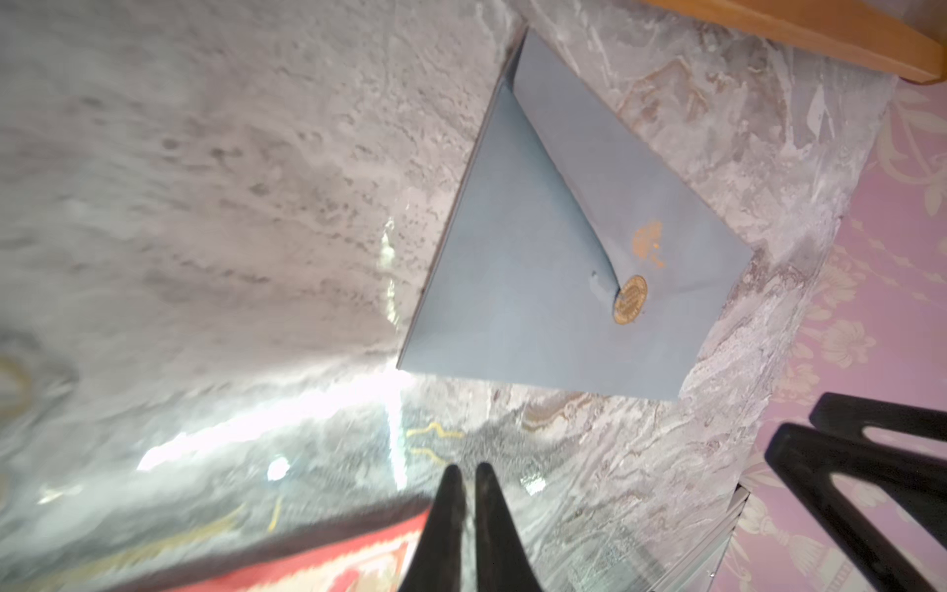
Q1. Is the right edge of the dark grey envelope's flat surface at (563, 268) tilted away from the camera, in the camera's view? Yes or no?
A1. Yes.

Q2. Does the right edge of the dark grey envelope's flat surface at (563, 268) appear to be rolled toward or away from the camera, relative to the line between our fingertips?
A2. Away.

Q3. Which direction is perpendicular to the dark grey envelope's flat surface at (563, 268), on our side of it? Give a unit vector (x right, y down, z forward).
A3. (0.48, 0.35, -0.80)

